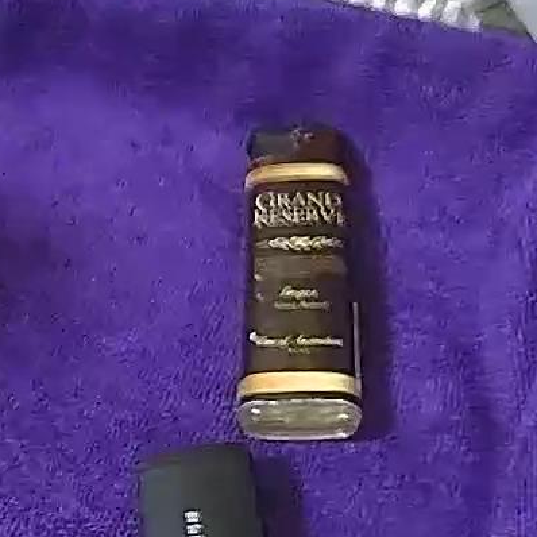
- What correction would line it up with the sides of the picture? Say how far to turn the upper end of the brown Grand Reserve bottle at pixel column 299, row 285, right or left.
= Turn it right by 3°
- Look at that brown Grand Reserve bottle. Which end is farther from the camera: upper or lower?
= The upper end
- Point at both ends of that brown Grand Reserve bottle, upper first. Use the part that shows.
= column 289, row 130 and column 305, row 440
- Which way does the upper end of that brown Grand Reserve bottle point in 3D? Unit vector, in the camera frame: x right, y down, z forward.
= [-0.02, -0.76, 0.65]
